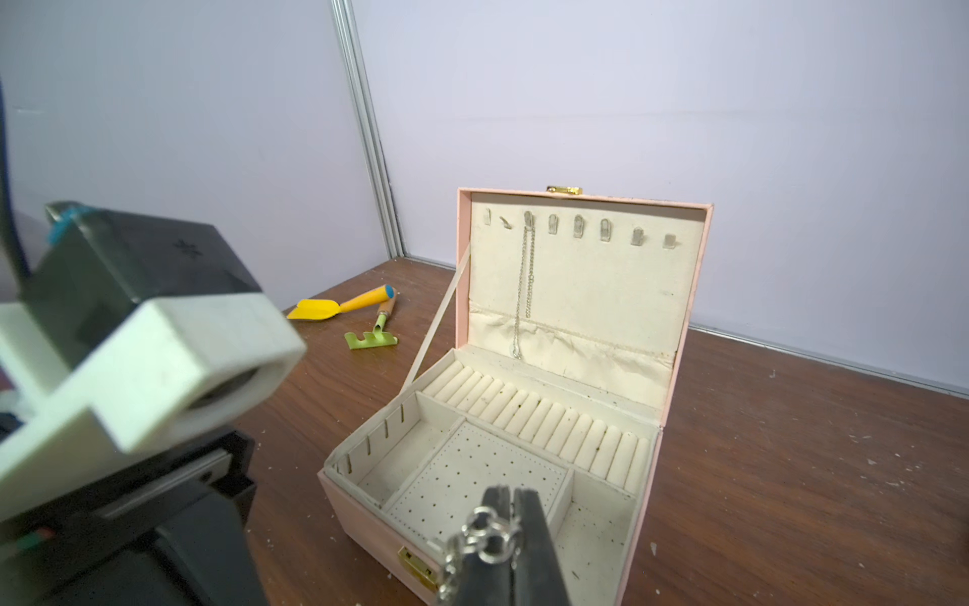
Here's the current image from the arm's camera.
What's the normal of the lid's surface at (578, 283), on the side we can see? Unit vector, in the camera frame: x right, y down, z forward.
[-0.56, 0.29, -0.78]
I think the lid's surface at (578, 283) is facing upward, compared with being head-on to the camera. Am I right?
No
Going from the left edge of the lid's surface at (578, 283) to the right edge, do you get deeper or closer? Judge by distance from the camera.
Closer
